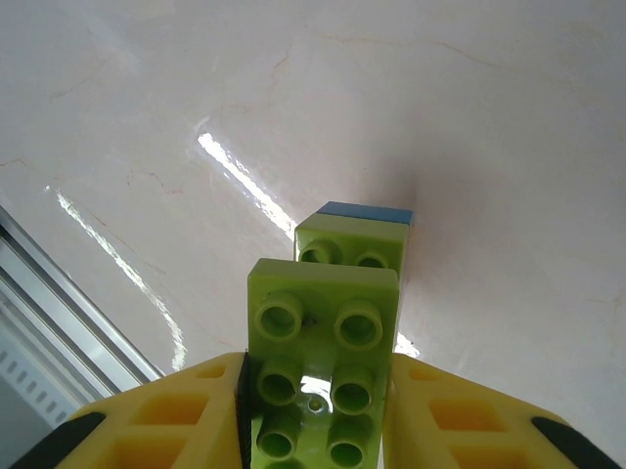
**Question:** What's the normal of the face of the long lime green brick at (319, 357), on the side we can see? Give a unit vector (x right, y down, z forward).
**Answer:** [-0.13, 0.24, -0.96]

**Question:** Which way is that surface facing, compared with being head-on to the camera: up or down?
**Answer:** down

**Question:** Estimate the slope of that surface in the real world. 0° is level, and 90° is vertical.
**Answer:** 9 degrees

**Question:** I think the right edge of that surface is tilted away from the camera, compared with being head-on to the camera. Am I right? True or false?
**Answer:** false

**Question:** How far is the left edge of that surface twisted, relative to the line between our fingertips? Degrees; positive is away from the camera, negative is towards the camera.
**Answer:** 7

